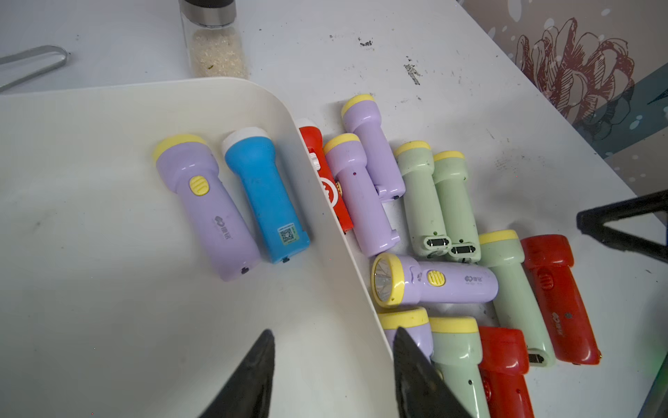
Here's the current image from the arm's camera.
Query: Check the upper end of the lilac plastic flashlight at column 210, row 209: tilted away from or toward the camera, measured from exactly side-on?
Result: away
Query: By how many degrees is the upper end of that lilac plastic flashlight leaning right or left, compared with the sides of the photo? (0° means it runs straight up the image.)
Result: left by 28°
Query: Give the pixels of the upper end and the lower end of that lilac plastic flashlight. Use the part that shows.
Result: column 171, row 136 and column 245, row 273
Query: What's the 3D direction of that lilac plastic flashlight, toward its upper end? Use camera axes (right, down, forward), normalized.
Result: [-0.56, -0.82, 0.14]
